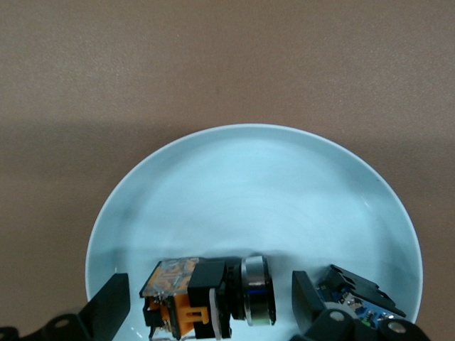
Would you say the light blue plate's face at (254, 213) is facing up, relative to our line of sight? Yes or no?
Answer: no
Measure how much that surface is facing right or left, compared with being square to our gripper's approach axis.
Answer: left by 3 degrees
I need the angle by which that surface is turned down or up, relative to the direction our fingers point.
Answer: down by 7 degrees
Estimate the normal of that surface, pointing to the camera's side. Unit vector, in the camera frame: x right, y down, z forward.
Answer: [-0.05, 0.20, -0.98]
